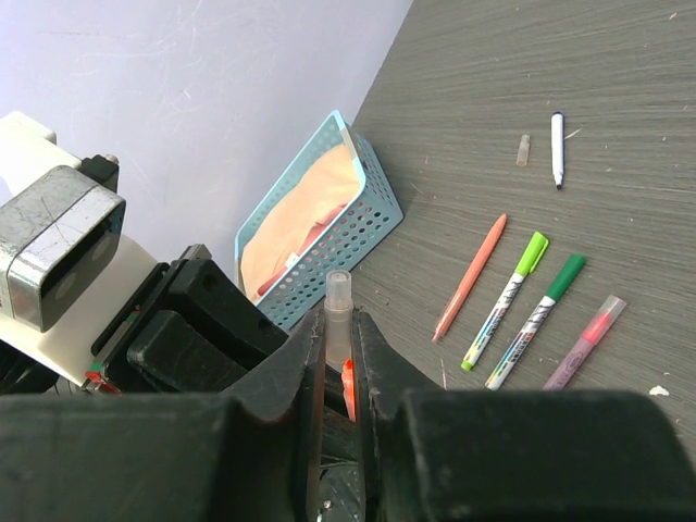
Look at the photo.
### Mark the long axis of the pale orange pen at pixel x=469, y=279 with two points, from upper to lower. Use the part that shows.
x=505, y=214 and x=434, y=341

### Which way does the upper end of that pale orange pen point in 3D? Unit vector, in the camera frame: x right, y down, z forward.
x=0.46, y=-0.88, z=-0.08

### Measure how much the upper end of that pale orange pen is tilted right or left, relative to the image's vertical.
Right by 29°.

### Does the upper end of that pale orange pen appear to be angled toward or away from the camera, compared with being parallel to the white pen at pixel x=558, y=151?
Toward.

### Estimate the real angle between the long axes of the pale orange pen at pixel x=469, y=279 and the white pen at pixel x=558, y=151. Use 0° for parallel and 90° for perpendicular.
31°.

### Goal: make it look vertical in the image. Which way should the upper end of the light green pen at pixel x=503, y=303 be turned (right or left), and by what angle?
Turn it left by 31°.

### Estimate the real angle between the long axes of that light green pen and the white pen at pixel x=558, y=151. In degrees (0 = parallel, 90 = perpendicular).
32°.

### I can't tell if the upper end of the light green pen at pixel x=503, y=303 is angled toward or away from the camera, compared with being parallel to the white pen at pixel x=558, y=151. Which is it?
Toward.

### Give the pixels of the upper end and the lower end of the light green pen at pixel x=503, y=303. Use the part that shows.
x=544, y=234 and x=463, y=369

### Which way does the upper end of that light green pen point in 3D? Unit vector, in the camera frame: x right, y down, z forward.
x=0.48, y=-0.87, z=-0.09

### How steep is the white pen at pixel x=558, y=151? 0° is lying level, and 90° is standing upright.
2°.

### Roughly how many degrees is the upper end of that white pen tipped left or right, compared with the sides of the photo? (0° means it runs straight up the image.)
Left by 1°.

